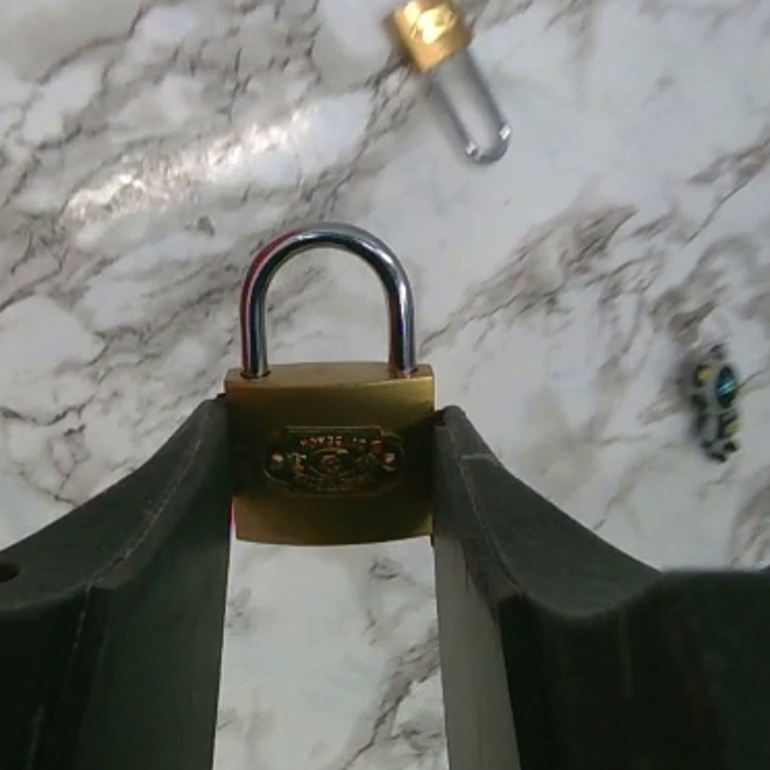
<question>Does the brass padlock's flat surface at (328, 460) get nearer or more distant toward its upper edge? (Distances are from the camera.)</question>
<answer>Nearer.</answer>
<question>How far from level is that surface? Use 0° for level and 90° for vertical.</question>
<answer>30°.</answer>
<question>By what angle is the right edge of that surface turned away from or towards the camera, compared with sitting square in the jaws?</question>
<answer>1° away from the camera.</answer>
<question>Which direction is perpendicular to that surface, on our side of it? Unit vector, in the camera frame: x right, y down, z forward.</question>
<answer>[0.03, 0.34, -0.94]</answer>
